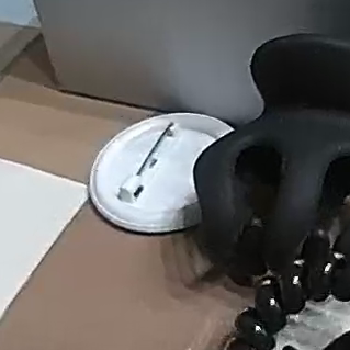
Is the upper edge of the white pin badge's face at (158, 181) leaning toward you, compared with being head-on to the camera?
no
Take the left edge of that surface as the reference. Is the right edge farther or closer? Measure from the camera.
closer
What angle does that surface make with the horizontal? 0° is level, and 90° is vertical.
2 degrees
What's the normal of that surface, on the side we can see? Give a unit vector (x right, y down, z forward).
[-0.20, -0.67, -0.71]
